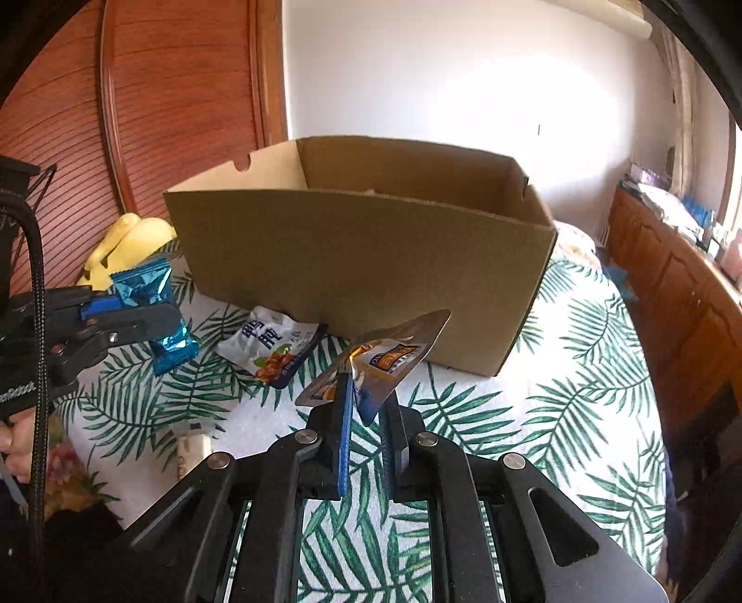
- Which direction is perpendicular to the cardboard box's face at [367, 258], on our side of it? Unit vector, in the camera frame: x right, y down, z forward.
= [-0.34, 0.63, -0.70]
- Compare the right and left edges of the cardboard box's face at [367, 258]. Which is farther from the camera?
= left
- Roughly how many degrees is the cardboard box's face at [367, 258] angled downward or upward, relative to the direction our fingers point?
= down by 29 deg
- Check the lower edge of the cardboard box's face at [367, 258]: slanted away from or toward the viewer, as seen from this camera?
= away
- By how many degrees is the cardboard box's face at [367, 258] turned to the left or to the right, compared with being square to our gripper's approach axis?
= left by 24 deg
